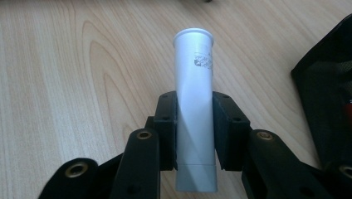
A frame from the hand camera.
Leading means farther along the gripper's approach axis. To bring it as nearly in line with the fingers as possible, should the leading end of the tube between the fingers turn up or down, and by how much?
Turn it down by 54 degrees.
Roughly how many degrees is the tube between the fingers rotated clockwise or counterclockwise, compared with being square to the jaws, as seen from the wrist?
Clockwise by 5 degrees.
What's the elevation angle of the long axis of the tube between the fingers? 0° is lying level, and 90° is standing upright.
9 degrees.
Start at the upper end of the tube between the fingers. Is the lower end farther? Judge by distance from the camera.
No.
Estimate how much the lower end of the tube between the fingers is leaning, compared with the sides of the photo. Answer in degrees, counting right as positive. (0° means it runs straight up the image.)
-2
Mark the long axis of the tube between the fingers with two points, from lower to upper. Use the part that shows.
(194,192) and (200,28)
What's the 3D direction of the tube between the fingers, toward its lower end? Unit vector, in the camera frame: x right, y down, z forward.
(-0.07, 0.95, -0.30)
